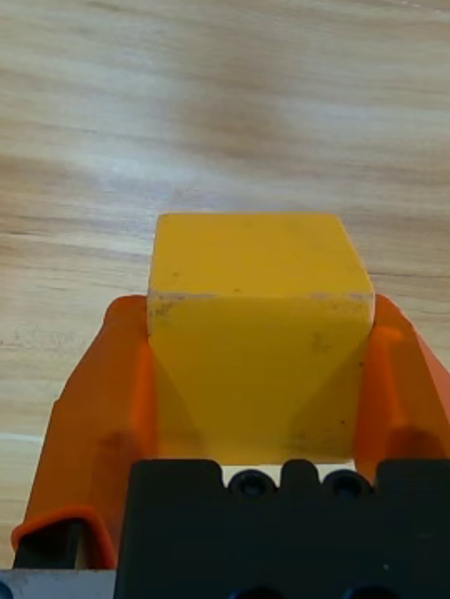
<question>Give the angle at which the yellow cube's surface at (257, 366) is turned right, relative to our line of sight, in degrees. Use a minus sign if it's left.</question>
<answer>4</answer>
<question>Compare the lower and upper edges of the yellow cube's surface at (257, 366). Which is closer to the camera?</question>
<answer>upper</answer>
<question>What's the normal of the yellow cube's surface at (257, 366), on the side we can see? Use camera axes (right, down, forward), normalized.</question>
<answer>(0.02, 0.49, -0.87)</answer>
